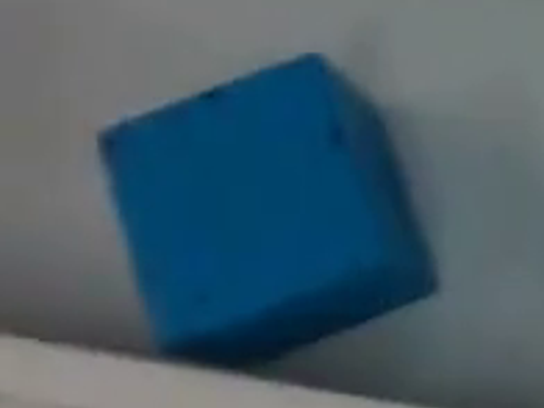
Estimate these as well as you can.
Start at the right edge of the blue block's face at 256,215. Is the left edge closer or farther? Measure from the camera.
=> farther
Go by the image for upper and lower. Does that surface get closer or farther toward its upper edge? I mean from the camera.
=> farther
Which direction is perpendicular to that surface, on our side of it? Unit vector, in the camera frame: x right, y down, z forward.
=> (-0.32, -0.30, -0.90)
